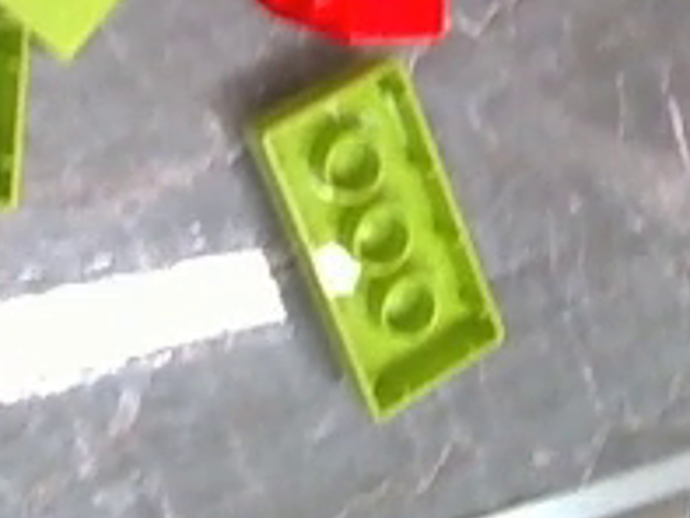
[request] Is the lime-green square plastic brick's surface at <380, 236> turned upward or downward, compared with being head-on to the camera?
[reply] down
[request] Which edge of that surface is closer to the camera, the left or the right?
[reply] left
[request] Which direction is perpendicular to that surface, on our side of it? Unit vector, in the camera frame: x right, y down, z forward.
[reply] (0.45, 0.29, -0.84)
